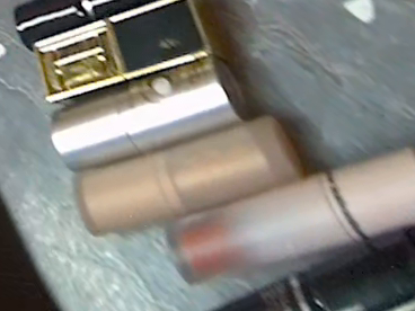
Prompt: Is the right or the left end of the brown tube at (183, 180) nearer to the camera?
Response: right

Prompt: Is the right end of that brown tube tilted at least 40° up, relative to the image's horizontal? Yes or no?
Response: no

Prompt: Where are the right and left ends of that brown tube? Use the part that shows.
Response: (291, 144) and (81, 215)

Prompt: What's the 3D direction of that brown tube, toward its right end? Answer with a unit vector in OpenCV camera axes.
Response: [0.89, -0.37, -0.26]

